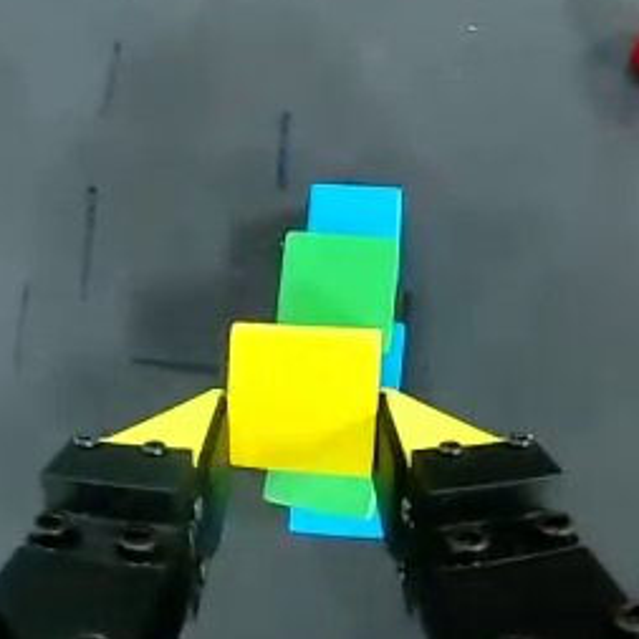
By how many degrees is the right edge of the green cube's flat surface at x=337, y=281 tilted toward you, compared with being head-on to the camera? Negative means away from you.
5

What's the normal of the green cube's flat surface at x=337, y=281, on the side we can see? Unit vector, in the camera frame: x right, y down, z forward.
(-0.12, -0.01, -0.99)

